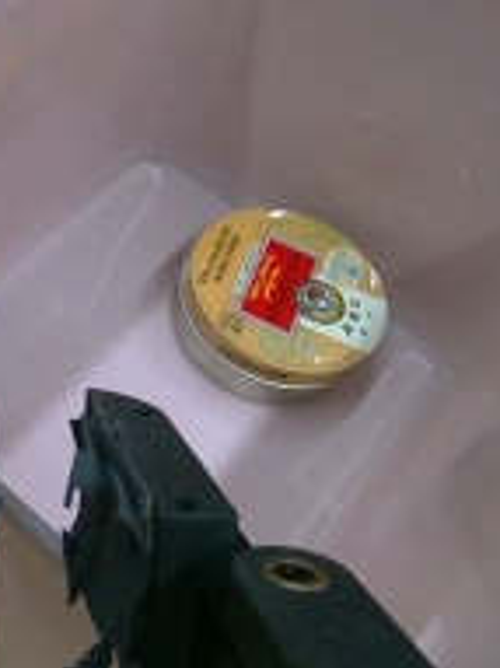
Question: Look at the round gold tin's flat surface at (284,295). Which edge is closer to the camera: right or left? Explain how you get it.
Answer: Normal (right, down, forward): x=0.35, y=-0.51, z=-0.79
Result: Left

